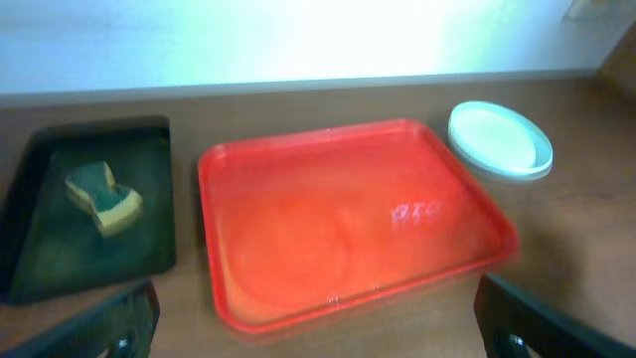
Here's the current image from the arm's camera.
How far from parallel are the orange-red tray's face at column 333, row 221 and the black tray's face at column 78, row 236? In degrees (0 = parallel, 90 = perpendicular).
0 degrees
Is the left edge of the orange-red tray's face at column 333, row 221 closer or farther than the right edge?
closer
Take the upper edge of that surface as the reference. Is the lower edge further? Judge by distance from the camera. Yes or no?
no
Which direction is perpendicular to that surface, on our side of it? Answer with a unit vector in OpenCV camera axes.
(0.10, -0.68, -0.72)
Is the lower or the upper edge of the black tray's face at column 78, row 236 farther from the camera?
upper
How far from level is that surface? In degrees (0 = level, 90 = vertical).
0 degrees
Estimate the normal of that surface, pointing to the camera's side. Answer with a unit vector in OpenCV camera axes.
(0.10, -0.69, -0.72)
